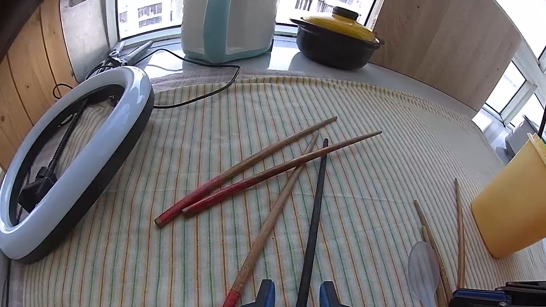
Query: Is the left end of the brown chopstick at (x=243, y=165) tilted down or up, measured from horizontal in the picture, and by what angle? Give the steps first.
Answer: Ends: left (x=155, y=224); right (x=337, y=117)
Result: 30 degrees down
